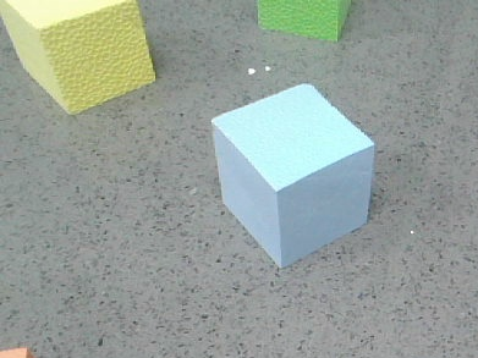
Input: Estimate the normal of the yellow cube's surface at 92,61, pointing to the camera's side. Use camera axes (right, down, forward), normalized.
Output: x=0.59, y=0.54, z=-0.60
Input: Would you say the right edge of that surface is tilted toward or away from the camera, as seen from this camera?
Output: Away from the camera
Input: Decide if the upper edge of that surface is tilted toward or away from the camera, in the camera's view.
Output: Toward the camera
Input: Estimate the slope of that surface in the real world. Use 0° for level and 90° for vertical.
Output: 90°
